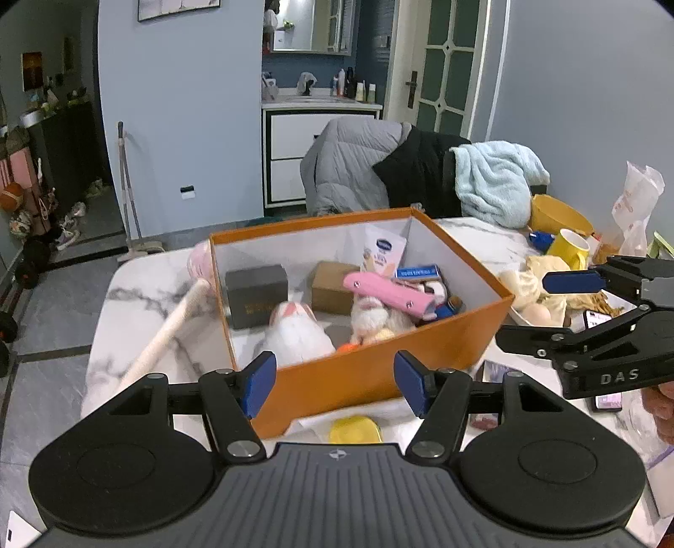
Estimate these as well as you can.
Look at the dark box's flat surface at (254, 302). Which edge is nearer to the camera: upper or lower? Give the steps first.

Normal (right, down, forward): [0.33, 0.59, -0.74]
Result: the upper edge

